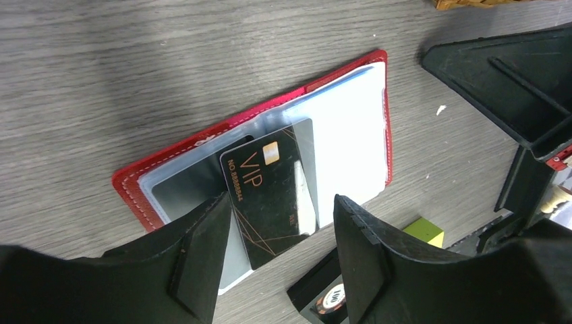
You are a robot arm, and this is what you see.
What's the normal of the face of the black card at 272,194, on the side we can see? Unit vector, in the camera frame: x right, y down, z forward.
(0.52, 0.41, -0.75)
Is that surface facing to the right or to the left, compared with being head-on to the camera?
right
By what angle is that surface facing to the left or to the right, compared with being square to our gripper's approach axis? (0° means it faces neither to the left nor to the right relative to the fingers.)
33 deg right
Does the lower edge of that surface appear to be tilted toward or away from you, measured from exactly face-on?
away
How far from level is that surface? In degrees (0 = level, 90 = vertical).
3 deg
